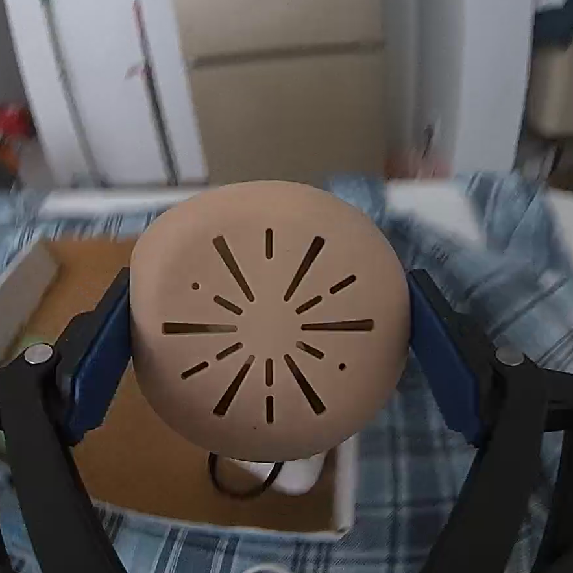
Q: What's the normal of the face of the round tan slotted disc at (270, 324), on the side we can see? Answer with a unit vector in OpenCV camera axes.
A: [0.10, 0.01, -1.00]
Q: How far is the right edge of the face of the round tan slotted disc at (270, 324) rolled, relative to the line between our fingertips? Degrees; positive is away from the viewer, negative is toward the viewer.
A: 3
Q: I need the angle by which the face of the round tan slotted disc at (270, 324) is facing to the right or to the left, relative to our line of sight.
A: 3° to the right
